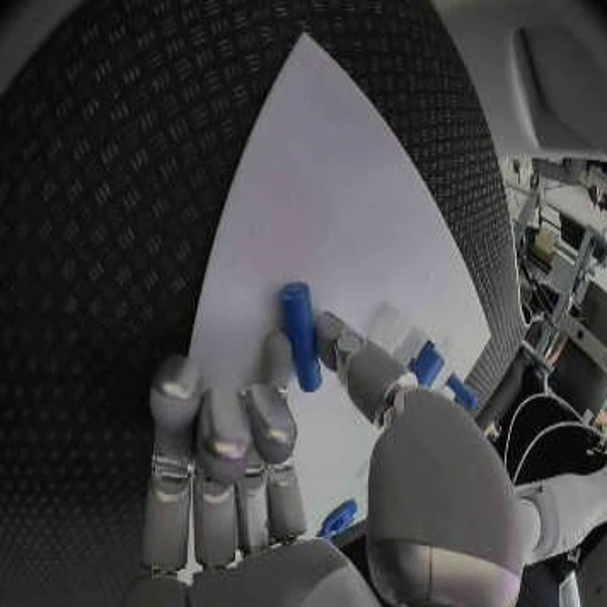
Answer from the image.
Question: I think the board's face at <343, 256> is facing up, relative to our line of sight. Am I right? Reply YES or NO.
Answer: NO

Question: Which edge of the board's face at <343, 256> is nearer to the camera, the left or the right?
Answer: Left

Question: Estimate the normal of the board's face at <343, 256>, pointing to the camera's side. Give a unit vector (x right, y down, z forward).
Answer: x=0.45, y=0.37, z=-0.82

